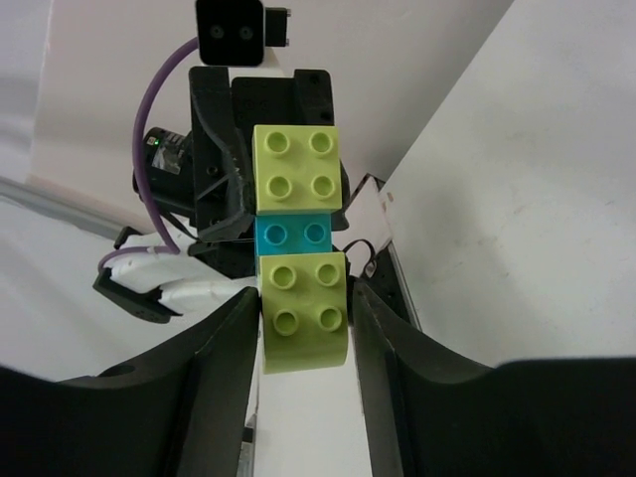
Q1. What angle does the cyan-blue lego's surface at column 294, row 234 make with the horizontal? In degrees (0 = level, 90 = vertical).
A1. 79°

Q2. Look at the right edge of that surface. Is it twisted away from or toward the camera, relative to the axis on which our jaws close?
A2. away from the camera

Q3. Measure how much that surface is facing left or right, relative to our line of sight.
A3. 6° right

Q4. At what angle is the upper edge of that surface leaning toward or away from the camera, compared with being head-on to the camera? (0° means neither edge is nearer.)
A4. 5° away from the camera

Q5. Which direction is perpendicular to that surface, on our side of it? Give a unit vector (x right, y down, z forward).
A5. [0.16, -0.08, -0.98]

